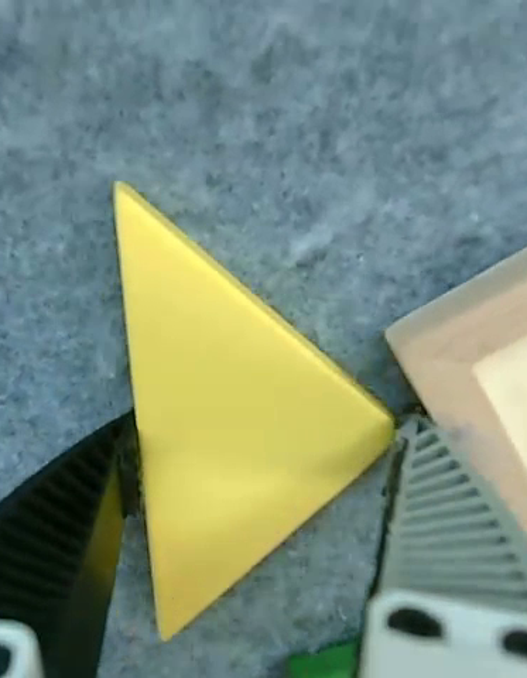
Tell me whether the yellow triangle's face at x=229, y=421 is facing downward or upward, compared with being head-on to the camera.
downward
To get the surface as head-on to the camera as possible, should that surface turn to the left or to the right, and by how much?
turn it 1° to the left
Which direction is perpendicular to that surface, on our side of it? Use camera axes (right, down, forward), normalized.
[0.06, 0.40, -0.91]
